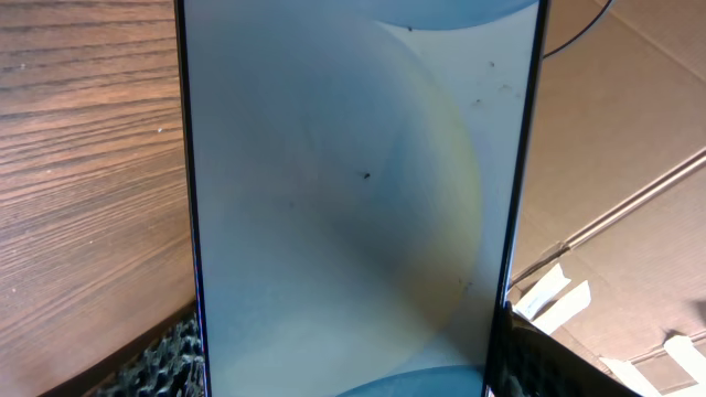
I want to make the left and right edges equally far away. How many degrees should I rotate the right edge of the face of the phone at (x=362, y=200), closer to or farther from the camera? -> 0 degrees.
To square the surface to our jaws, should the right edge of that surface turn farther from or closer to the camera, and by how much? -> Turn it 1 degree farther from the camera.
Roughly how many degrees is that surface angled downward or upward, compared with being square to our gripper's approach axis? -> 10 degrees upward.
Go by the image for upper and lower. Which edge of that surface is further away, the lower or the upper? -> The lower edge.
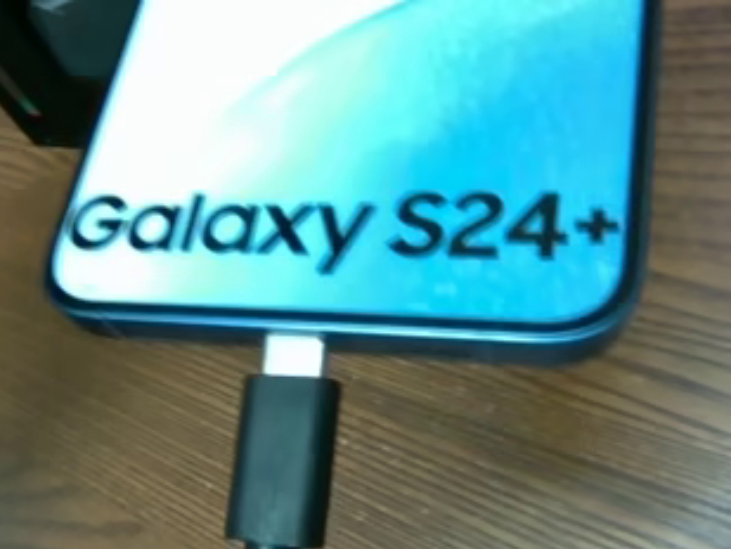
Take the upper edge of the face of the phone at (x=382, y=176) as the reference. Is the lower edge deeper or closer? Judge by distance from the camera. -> Closer.
